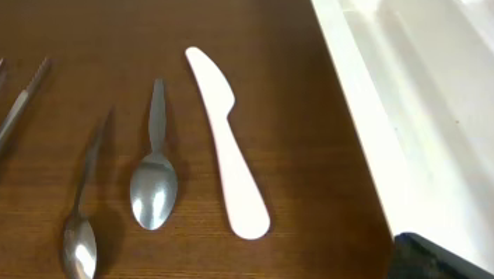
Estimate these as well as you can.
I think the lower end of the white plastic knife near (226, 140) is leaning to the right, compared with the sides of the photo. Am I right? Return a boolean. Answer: true
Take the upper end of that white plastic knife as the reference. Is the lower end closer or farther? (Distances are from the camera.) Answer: closer
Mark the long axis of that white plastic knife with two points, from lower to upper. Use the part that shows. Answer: (252, 239) and (201, 44)
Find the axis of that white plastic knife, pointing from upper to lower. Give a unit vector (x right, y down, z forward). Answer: (0.22, 0.74, -0.64)
